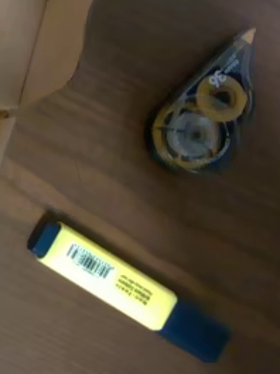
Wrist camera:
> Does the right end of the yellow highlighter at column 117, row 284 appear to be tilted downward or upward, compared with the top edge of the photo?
Down
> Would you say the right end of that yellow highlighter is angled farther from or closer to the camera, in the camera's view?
Farther
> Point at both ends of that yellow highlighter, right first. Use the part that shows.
column 222, row 351 and column 35, row 231
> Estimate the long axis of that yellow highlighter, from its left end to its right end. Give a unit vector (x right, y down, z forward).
(0.73, 0.51, 0.46)
